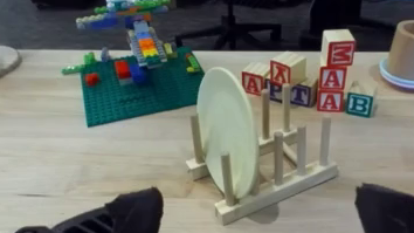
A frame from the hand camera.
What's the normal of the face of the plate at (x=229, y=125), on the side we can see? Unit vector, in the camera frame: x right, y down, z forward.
[-0.90, 0.16, -0.41]
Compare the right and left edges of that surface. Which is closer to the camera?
the right edge
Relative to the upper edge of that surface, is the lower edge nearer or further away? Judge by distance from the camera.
further away
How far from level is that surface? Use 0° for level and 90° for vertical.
80 deg
